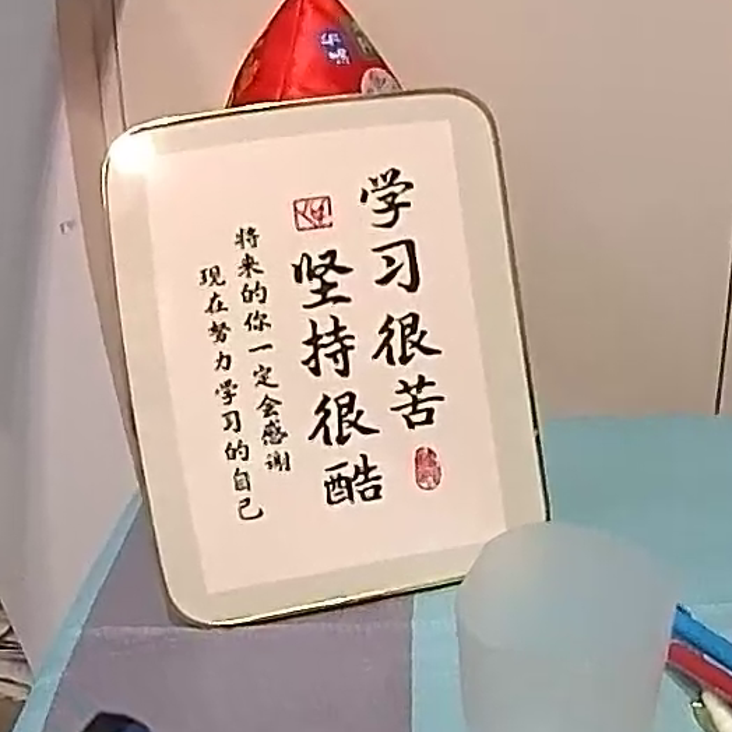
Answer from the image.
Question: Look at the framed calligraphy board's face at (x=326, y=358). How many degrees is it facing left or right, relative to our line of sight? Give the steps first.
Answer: Normal (right, down, forward): [0.12, -0.02, -0.99]
Result: 4 deg right

